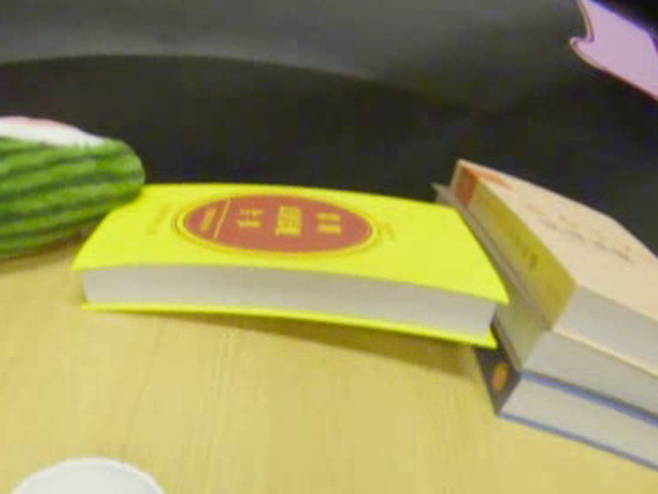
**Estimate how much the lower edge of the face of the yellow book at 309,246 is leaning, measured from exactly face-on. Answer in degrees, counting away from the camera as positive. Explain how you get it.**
Normal (right, down, forward): (0.08, -0.89, -0.46)
Result: -63

